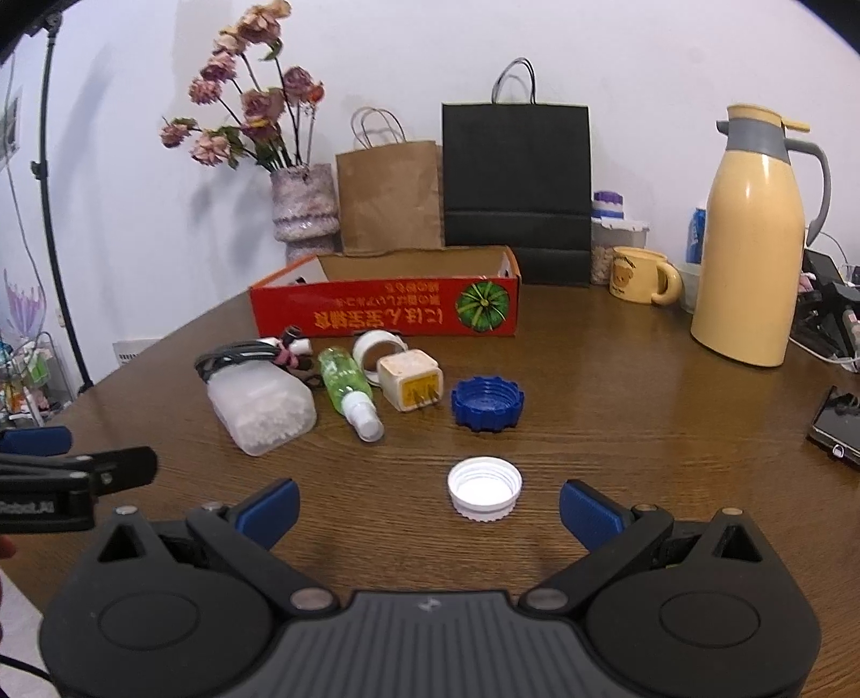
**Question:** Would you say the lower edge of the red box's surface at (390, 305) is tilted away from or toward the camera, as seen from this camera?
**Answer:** away

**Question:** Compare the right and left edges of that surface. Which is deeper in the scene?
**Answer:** left

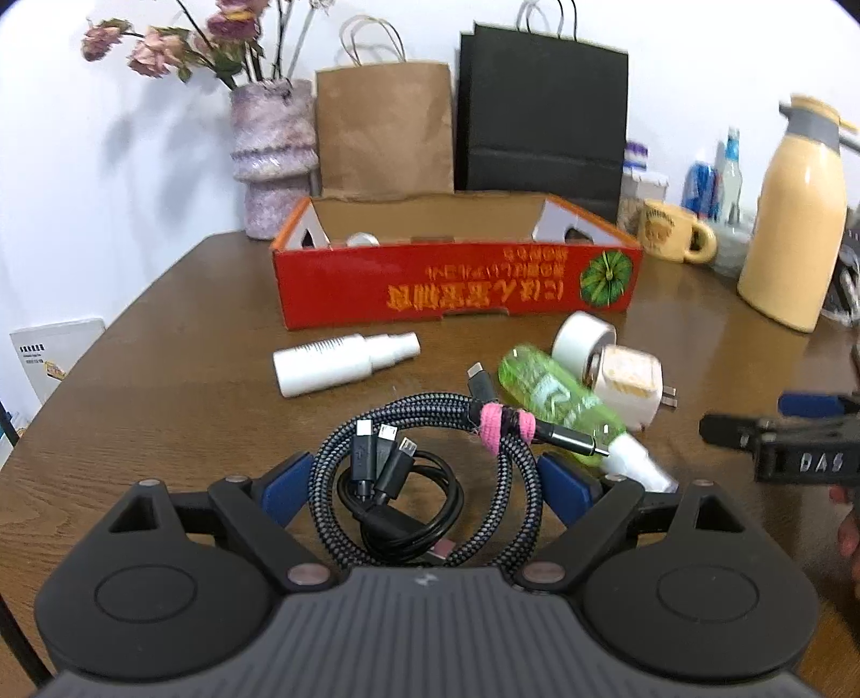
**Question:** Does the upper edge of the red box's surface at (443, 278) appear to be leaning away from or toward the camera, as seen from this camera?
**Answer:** toward

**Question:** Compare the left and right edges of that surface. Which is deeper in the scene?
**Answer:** right

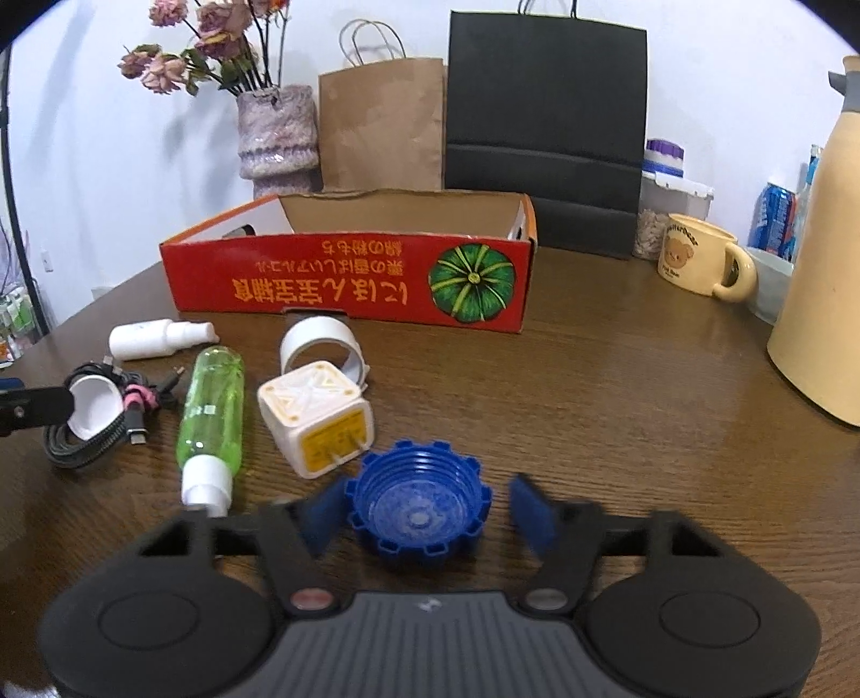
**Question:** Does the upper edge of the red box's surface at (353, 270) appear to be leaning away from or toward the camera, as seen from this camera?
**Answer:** toward

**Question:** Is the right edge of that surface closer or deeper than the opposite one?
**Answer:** closer

